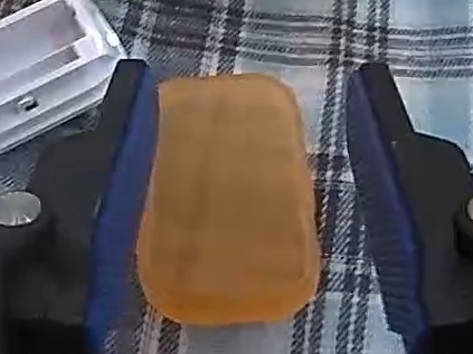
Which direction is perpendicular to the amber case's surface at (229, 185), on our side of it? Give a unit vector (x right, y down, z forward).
[-0.07, -0.32, -0.94]

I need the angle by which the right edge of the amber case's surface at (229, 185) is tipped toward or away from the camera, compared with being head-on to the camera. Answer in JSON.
{"direction": "toward", "degrees": 5}

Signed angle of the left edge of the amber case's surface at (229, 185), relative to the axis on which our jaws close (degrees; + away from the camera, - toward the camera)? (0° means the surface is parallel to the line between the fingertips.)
4

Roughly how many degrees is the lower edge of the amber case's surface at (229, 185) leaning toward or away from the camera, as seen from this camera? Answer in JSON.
{"direction": "toward", "degrees": 18}

